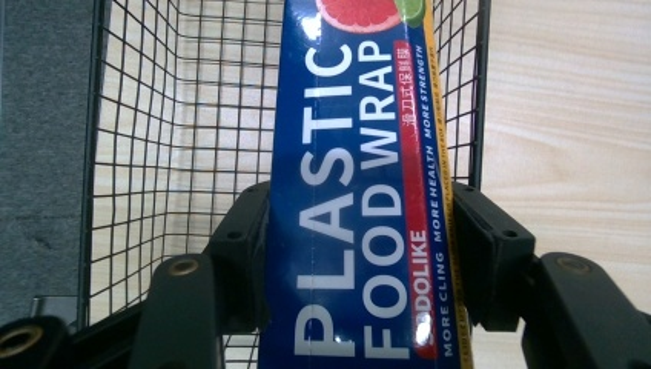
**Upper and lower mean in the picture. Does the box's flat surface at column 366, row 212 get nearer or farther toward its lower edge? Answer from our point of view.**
nearer

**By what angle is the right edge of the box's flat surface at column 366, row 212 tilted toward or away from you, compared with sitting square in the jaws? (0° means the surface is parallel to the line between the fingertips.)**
toward by 4 degrees

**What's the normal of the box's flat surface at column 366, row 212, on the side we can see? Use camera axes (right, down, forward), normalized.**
x=-0.08, y=-0.29, z=-0.95

